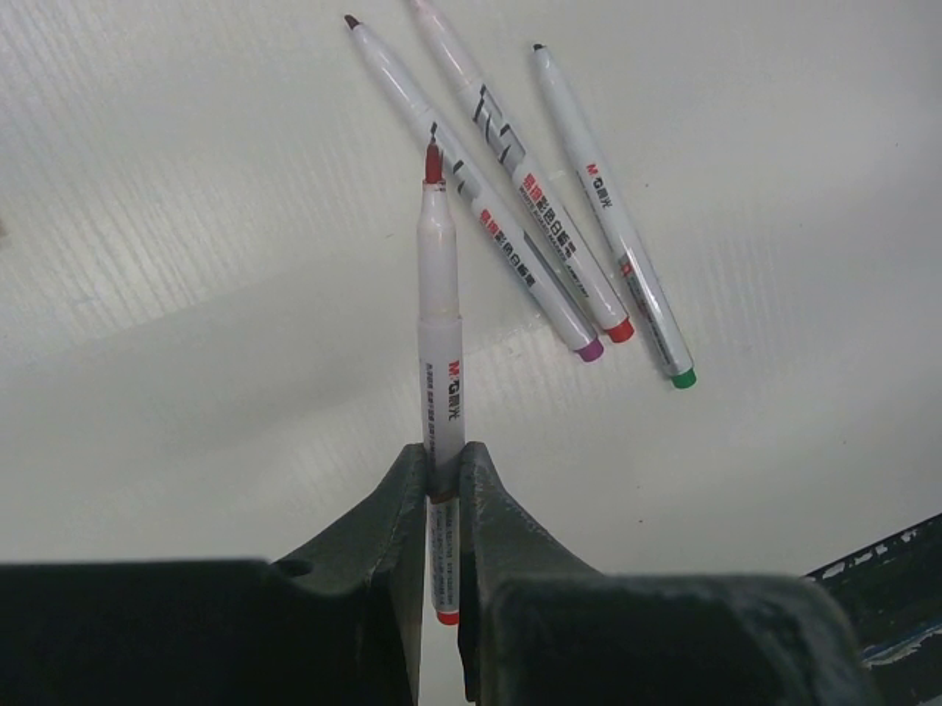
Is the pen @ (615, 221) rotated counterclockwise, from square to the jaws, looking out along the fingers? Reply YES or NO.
YES
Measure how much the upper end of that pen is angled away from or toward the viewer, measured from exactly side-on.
15 degrees toward the viewer.
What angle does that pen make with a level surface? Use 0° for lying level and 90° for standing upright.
2 degrees.
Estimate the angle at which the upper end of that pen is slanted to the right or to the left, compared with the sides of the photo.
25 degrees to the left.
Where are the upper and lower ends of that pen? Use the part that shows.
(534, 45) and (690, 386)
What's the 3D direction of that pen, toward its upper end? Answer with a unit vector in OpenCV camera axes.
(-0.49, -0.81, -0.32)
